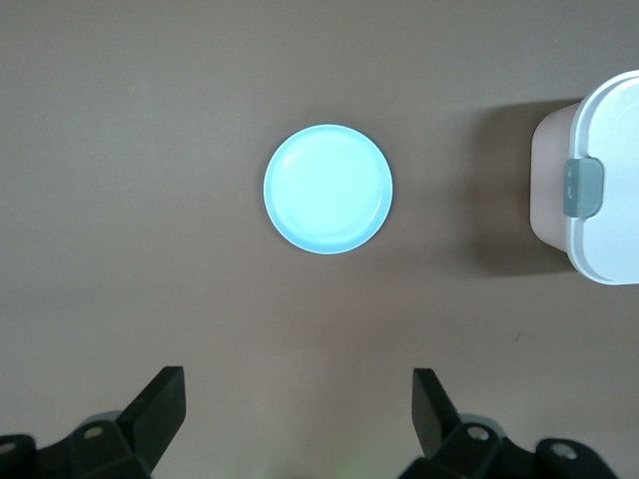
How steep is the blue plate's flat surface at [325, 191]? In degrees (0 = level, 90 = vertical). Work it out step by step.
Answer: Normal (right, down, forward): x=-0.01, y=0.21, z=-0.98
Up: x=0.00, y=0.20, z=-0.98
Result: 1 degree.
